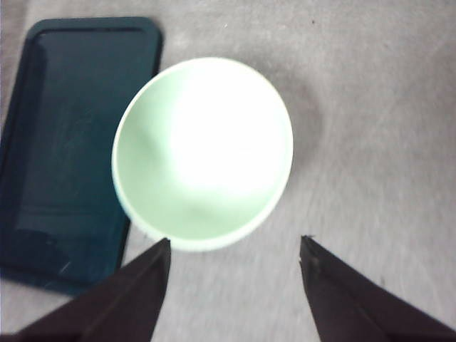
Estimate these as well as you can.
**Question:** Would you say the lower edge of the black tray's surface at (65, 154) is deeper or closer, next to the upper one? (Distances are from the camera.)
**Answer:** closer

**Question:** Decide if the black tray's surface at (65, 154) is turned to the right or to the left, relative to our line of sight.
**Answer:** left

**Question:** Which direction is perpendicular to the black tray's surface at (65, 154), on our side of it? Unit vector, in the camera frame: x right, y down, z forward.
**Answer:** (-0.24, -0.16, -0.96)

